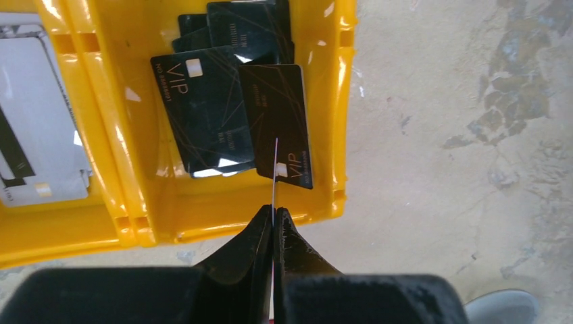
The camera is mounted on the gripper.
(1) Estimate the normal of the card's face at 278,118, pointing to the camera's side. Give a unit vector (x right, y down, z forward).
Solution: x=-0.58, y=0.41, z=-0.71
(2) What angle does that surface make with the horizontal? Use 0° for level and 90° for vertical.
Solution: 48°
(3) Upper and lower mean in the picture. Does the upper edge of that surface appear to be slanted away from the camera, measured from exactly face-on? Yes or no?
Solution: No
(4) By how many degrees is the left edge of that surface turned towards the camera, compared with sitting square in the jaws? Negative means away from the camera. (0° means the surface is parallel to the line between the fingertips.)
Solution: -35
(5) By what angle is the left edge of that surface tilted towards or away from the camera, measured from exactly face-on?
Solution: Away from the camera by 39°
